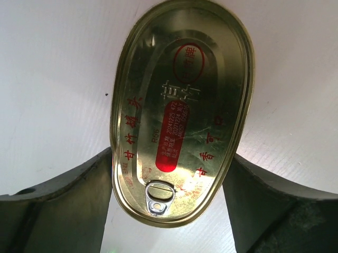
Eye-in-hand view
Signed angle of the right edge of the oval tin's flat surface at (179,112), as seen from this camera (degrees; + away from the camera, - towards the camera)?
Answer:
-4
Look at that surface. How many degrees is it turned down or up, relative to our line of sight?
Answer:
14 deg down.
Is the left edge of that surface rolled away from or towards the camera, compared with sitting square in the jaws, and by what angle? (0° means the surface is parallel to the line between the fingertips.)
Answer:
6 deg away.
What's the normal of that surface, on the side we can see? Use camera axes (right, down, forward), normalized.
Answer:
x=-0.11, y=0.31, z=-0.94
